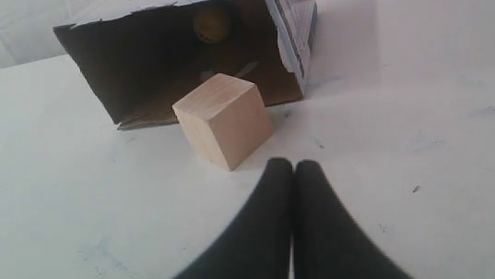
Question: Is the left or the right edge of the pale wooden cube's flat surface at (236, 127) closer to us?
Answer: The left edge.

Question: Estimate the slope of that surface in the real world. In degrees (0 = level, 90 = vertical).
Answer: 88°.

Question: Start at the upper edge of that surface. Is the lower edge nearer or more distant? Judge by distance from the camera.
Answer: More distant.

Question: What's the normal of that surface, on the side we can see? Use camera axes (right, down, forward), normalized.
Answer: (0.64, 0.27, -0.71)

